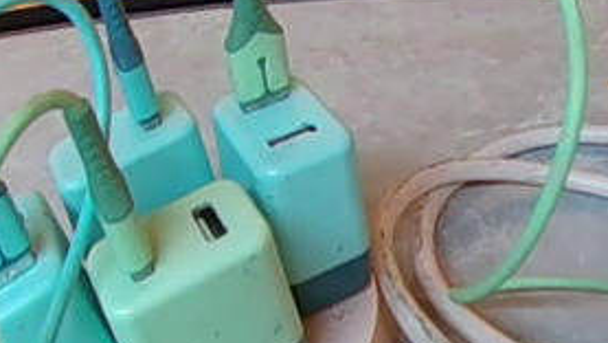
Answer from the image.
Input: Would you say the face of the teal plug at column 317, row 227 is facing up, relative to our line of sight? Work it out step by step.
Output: Normal (right, down, forward): [0.33, 0.50, -0.80]
Result: no
